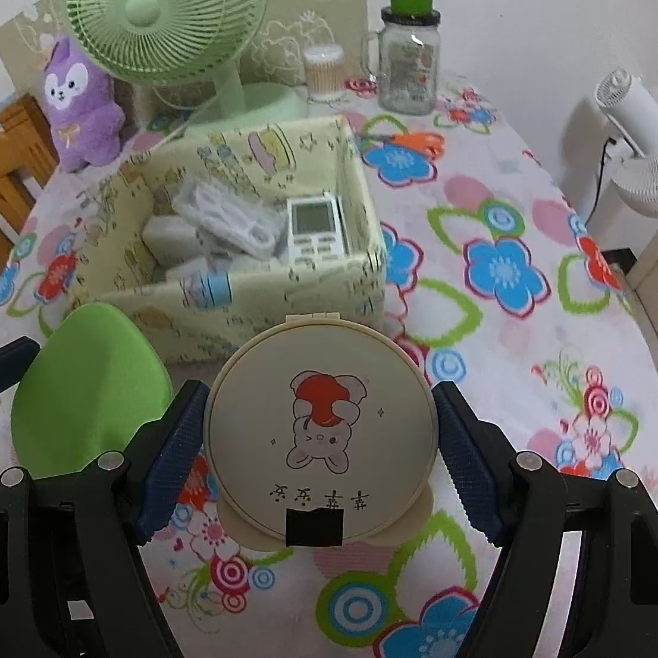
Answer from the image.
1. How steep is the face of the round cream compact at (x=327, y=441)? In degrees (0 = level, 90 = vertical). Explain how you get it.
Normal (right, down, forward): [-0.01, -0.20, -0.98]
Up: [-0.08, -0.46, -0.89]
Result: 16°.
